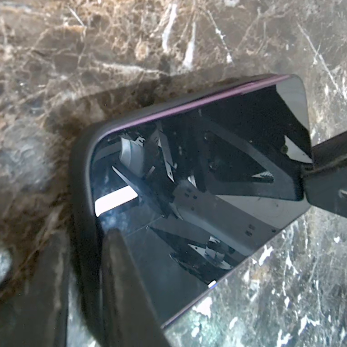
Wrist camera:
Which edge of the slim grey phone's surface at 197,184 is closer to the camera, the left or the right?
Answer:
Left.
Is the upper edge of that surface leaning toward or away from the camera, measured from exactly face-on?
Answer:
Toward.
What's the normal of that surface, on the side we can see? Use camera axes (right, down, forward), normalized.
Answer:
[0.74, 0.15, -0.65]
